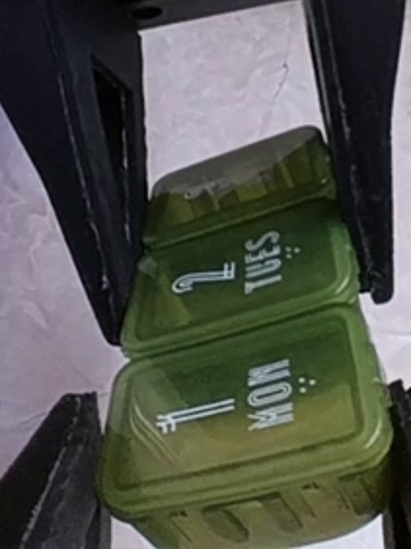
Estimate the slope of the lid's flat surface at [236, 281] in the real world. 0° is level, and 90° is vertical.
25 deg
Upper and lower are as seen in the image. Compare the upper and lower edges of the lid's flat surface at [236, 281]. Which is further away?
The upper edge
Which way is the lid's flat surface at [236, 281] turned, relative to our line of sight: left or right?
Left
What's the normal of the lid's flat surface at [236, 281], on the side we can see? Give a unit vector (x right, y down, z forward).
[-0.37, -0.72, -0.59]
